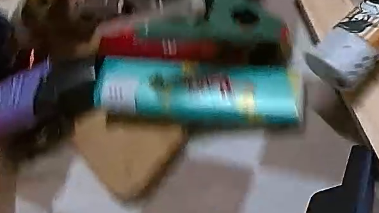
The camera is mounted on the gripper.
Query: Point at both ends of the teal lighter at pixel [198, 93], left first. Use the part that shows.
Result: [95, 82] and [303, 102]
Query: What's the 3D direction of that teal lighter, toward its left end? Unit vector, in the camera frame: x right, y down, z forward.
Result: [-0.95, -0.08, 0.31]
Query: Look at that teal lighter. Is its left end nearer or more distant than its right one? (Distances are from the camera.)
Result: More distant
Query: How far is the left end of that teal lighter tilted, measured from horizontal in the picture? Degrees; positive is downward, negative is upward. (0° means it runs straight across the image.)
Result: -5
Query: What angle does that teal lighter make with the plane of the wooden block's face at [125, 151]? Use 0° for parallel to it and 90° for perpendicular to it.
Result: 5 degrees
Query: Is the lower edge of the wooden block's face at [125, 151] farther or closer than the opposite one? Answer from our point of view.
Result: Closer
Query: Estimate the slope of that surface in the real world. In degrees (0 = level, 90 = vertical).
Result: 3 degrees
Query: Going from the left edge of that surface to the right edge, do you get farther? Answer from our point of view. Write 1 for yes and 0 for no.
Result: 0
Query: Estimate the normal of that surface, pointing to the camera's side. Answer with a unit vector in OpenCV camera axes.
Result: [-0.35, -0.41, -0.84]
